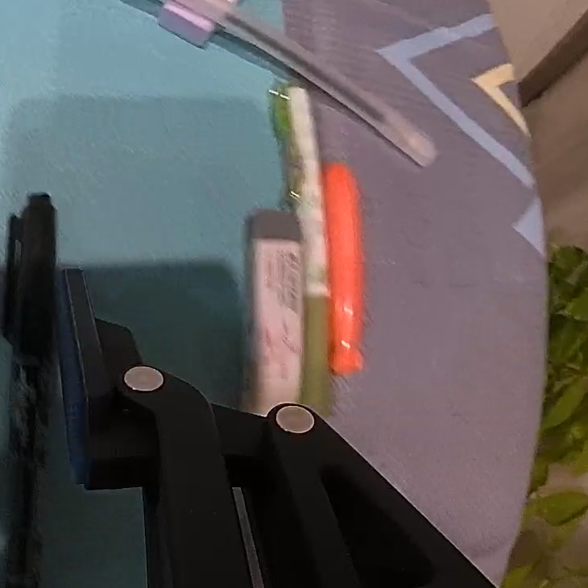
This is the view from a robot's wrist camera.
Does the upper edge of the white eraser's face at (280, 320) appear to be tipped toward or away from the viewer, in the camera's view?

away from the viewer

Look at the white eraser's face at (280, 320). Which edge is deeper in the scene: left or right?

the right edge

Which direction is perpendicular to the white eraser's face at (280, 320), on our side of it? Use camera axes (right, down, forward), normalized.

x=0.44, y=-0.18, z=-0.88

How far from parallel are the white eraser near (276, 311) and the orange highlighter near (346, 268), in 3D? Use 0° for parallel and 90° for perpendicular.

3°

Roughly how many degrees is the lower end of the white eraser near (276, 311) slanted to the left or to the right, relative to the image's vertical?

to the right by 1°

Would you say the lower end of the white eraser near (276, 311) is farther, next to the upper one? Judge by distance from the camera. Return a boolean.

false

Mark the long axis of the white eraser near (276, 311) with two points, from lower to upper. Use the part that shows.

(274, 413) and (270, 209)

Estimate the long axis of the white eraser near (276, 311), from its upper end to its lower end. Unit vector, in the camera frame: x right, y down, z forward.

x=0.07, y=0.98, z=-0.17

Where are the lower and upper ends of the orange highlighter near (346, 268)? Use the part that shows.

(345, 375) and (337, 161)

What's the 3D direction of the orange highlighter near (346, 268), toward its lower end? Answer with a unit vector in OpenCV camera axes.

x=0.02, y=0.99, z=-0.16

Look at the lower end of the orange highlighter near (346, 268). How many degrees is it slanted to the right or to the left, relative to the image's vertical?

to the right by 2°

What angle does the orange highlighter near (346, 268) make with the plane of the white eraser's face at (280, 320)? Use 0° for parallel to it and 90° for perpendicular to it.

2°

